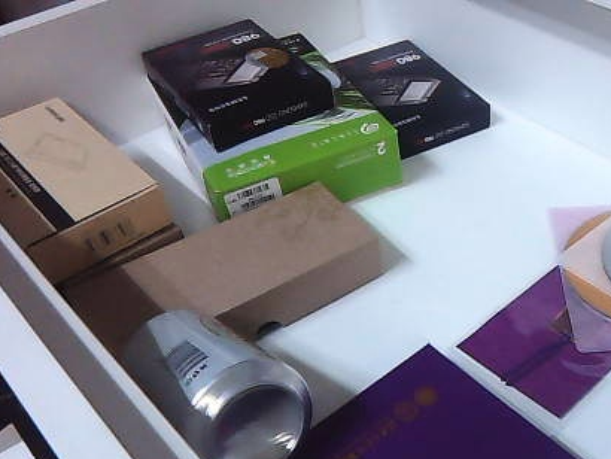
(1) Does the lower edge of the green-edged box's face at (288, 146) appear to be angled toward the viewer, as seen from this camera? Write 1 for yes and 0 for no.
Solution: 1
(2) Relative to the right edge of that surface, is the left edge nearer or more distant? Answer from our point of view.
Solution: More distant
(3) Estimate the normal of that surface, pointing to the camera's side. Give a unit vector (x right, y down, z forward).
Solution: (-0.15, -0.73, -0.66)
